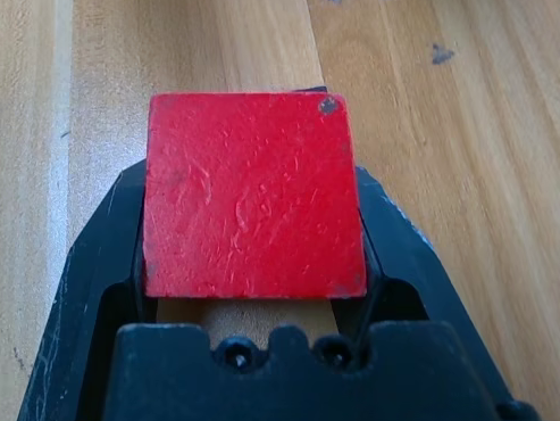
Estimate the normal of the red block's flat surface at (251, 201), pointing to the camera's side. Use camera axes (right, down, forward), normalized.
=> [0.13, -0.26, -0.96]
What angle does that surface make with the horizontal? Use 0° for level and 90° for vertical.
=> 6°
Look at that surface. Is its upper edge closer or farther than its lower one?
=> farther
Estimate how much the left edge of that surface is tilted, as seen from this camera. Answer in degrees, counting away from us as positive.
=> -4
